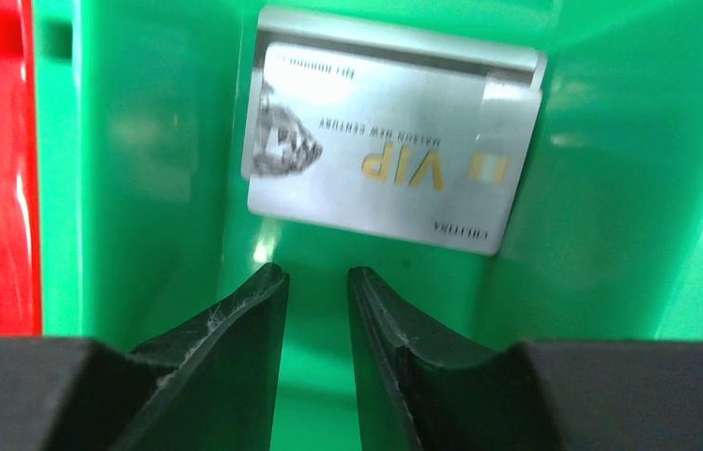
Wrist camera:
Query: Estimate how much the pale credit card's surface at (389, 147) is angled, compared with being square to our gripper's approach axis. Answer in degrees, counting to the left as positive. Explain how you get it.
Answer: Normal (right, down, forward): [-0.01, 0.27, -0.96]
Fingers: [-0.04, -0.77, 0.64]
Result: 6
